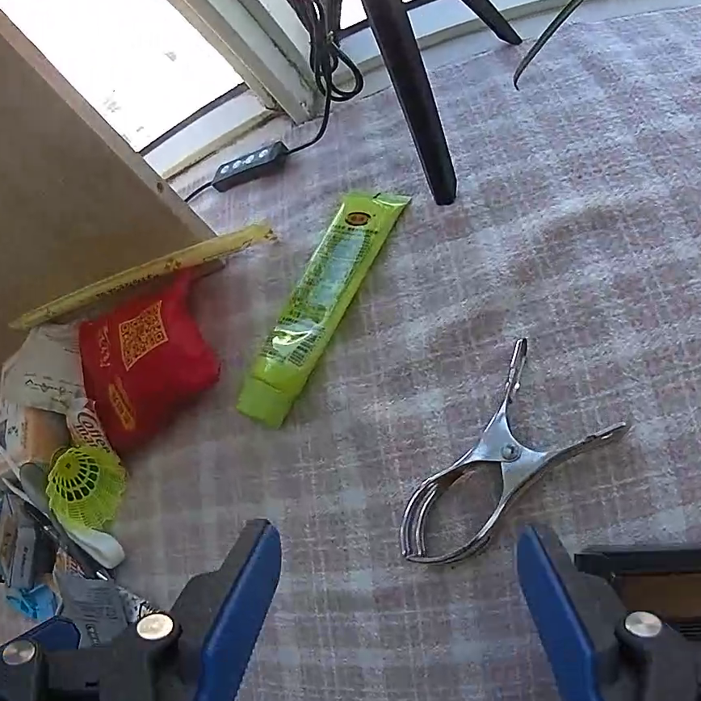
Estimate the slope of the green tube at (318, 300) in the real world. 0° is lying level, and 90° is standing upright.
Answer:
8 deg
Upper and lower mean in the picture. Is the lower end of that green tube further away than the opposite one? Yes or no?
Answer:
no
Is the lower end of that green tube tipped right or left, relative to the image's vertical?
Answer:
left
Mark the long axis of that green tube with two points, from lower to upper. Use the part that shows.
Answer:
(254, 420) and (388, 184)
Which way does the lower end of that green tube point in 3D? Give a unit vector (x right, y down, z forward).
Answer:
[-0.45, 0.86, -0.25]
